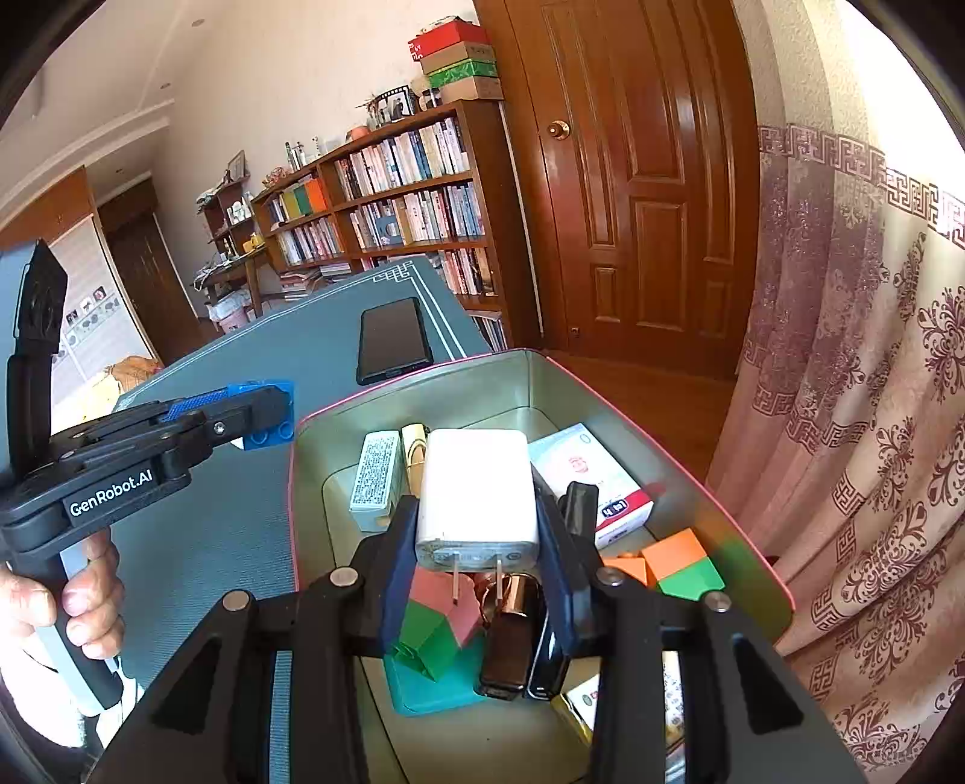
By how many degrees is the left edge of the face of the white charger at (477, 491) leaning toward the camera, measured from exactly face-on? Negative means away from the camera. 1
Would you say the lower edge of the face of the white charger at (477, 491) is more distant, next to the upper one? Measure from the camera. No.
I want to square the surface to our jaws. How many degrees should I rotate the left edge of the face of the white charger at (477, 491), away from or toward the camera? 0°.
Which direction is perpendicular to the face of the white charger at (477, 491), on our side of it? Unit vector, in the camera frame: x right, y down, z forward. [0.02, -0.79, -0.62]
